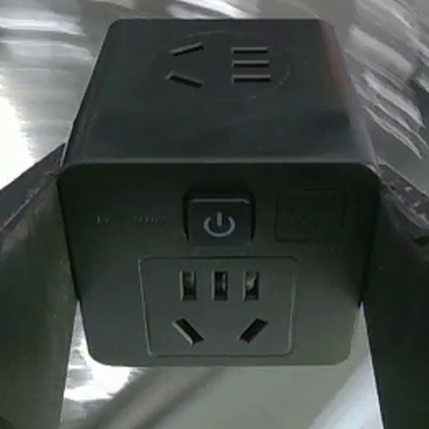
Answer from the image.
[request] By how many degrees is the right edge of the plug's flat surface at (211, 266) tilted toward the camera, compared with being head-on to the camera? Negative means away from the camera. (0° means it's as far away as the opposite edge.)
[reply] 2
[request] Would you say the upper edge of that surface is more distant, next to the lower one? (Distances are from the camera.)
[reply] No.
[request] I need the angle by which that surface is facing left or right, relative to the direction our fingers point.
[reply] 0 degrees.
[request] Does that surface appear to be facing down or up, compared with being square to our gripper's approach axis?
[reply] Up.
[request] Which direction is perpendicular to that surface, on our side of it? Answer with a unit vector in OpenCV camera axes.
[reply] [-0.03, 0.62, -0.78]
